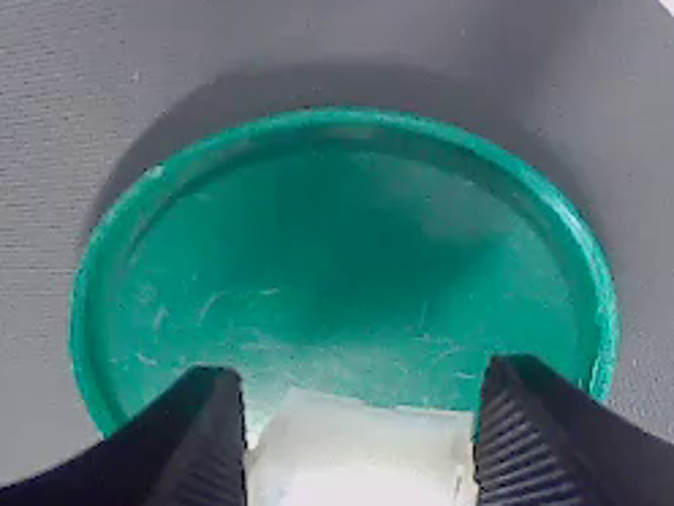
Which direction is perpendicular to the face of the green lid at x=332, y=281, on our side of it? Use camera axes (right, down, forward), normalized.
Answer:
[0.05, 0.28, -0.96]
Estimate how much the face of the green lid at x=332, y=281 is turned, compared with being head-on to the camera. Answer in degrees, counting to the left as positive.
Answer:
-3
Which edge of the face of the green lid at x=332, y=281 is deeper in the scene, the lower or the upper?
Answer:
lower
